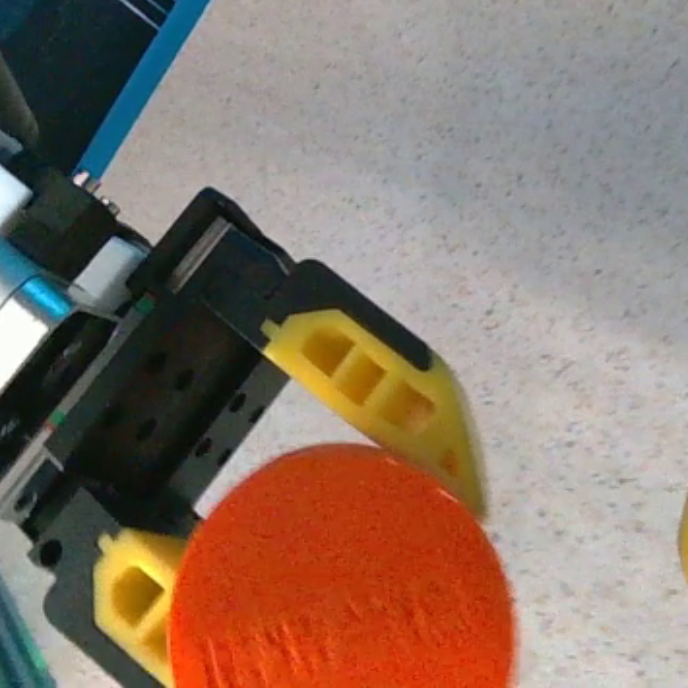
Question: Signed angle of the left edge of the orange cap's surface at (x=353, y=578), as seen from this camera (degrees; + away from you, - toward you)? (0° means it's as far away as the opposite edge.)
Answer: -1

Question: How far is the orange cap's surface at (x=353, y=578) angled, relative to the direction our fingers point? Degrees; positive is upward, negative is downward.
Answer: 42

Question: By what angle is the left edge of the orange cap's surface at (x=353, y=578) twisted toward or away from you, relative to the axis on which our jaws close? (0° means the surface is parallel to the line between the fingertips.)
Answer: Away from me by 1 degree

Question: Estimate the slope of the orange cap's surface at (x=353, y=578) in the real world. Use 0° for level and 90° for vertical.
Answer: 37 degrees

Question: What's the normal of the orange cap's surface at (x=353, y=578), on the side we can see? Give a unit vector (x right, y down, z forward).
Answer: x=0.00, y=-0.13, z=-0.99

